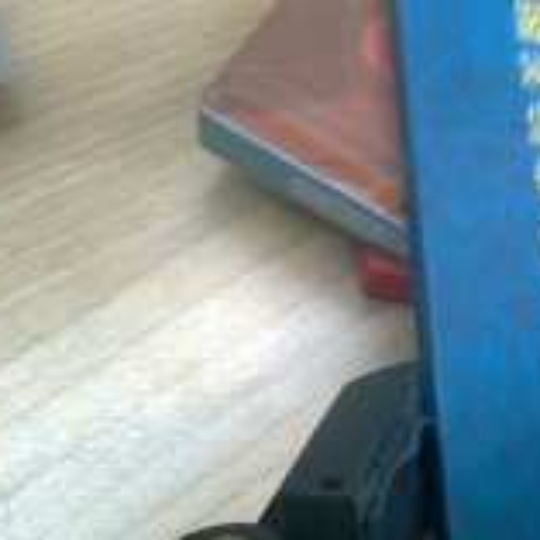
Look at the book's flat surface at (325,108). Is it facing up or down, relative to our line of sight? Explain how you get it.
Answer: Normal (right, down, forward): (0.01, -0.40, -0.92)
Result: up
